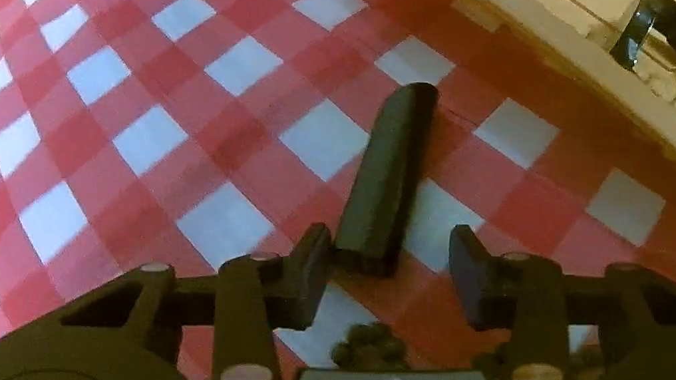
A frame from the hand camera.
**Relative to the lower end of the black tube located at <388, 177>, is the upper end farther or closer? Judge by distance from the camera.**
farther

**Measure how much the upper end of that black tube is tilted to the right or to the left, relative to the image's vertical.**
16 deg to the right

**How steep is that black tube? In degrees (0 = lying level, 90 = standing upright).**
3 deg

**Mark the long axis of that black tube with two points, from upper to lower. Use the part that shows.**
<416, 80> and <360, 275>

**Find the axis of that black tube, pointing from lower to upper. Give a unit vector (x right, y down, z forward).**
(0.29, -0.84, 0.46)

